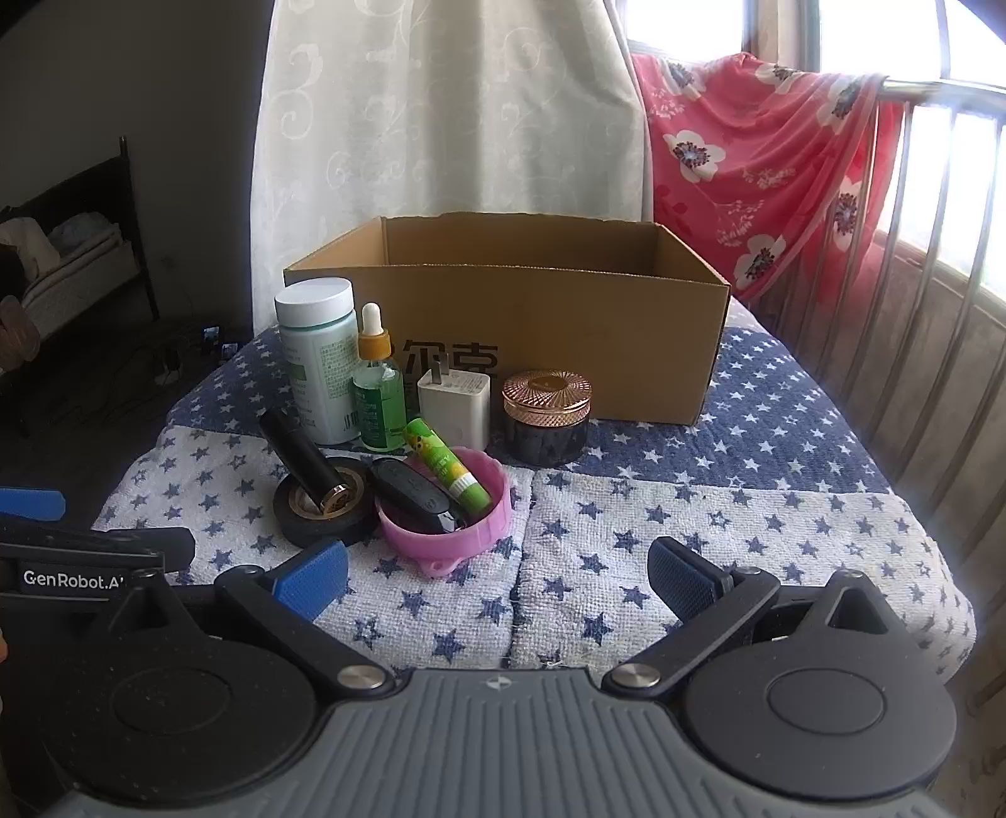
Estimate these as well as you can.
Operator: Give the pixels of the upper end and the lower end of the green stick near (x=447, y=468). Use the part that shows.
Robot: (x=408, y=422) and (x=486, y=514)
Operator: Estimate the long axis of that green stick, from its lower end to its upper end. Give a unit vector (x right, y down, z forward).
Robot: (-0.65, -0.70, 0.29)
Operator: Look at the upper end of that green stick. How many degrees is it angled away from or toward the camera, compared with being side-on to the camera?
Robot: away by 16°
